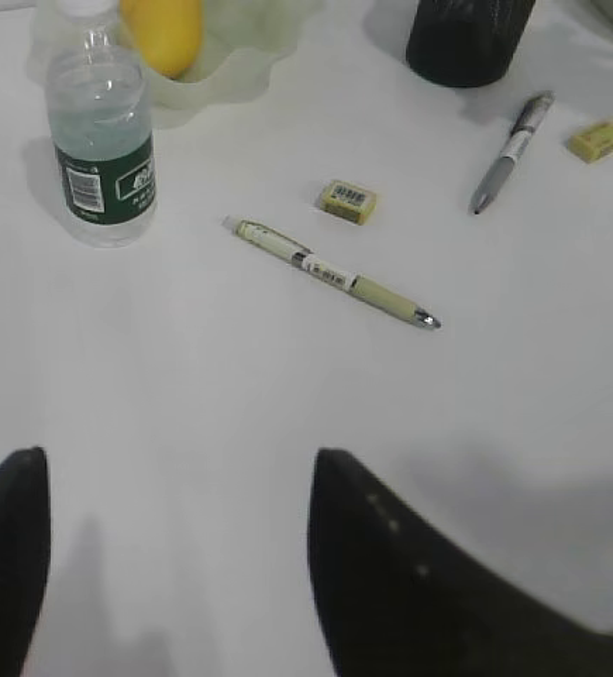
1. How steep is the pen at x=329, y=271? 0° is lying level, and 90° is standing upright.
0°.
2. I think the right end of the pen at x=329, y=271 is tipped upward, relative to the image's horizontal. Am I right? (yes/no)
No.
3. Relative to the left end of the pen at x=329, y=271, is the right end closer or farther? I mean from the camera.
Closer.
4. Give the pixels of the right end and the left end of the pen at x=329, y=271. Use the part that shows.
x=439, y=328 and x=226, y=218
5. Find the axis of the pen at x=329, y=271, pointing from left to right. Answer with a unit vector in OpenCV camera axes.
[0.85, 0.49, -0.19]
